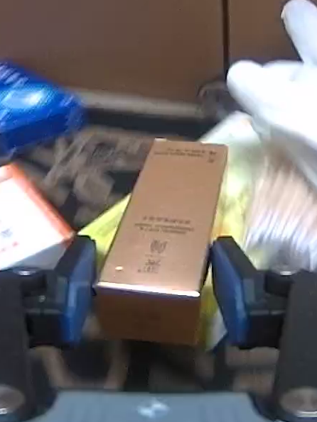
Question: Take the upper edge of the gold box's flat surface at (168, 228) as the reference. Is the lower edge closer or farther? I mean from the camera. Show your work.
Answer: Normal (right, down, forward): (-0.03, -0.75, -0.67)
Result: closer

